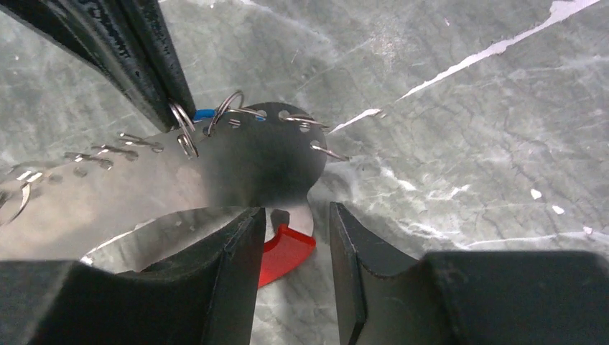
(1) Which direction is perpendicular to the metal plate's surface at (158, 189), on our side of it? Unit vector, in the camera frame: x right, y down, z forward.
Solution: [0.21, 0.26, -0.94]
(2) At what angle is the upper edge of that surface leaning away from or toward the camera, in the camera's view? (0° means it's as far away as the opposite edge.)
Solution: toward by 19°
